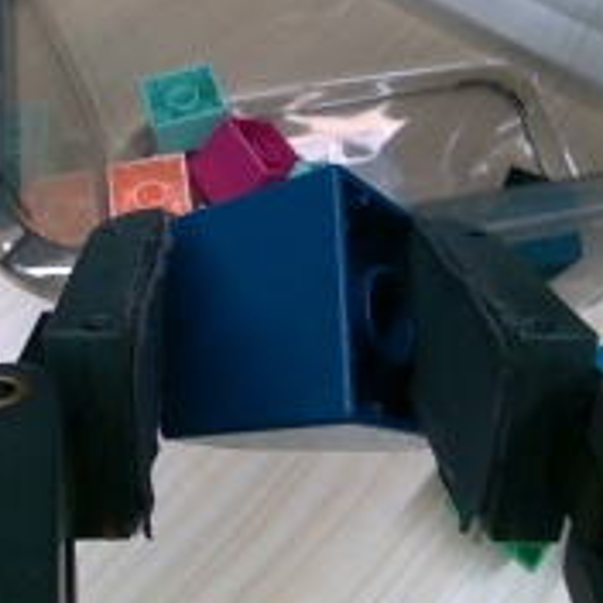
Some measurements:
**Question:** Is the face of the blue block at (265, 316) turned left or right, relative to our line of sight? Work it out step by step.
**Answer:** Normal (right, down, forward): x=-0.47, y=-0.20, z=-0.86
Result: left

